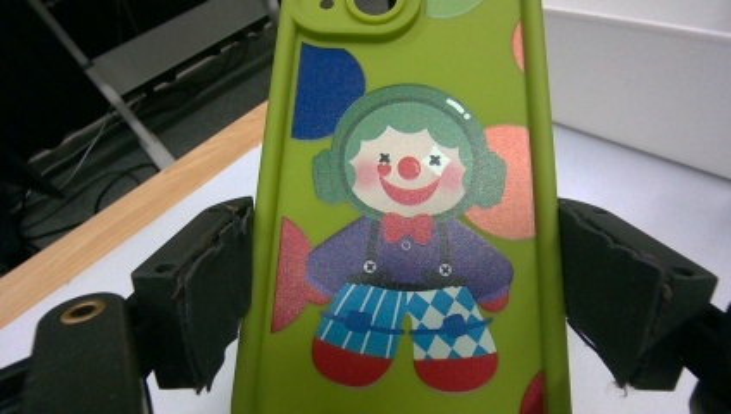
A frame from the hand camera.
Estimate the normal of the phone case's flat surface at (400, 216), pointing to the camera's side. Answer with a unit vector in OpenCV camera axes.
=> x=-0.04, y=-0.24, z=-0.97
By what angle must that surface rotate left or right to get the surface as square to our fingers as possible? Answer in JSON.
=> {"turn": "right", "degrees": 2}
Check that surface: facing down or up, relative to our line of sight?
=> up
